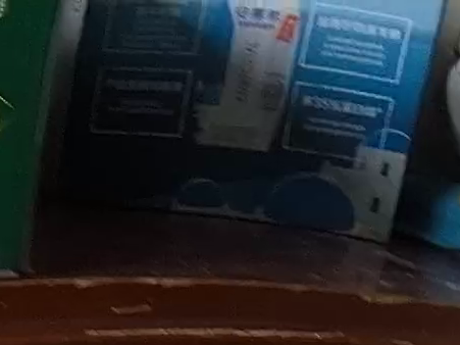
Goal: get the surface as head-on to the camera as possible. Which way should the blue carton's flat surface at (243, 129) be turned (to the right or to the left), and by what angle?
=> turn it right by 6 degrees
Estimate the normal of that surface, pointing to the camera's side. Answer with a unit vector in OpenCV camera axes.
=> (-0.13, 0.02, -0.99)
